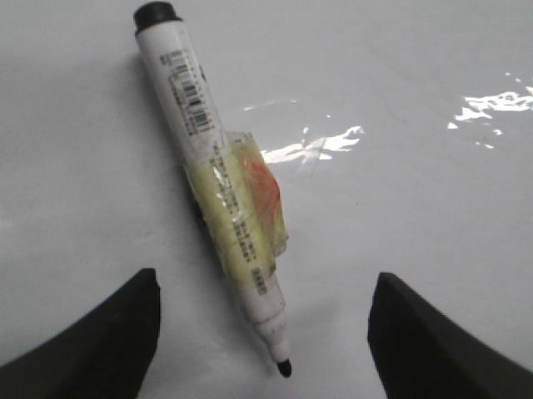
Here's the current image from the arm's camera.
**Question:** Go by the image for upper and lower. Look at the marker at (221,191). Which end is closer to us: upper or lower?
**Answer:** Upper

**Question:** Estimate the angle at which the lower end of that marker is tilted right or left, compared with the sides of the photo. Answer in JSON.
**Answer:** {"direction": "right", "degrees": 20}

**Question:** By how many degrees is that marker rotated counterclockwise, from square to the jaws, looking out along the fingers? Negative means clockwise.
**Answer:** 22

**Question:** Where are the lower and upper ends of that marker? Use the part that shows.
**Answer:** (290,375) and (150,2)

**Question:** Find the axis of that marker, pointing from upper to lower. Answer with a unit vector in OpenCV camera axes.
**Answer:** (0.33, 0.92, 0.21)

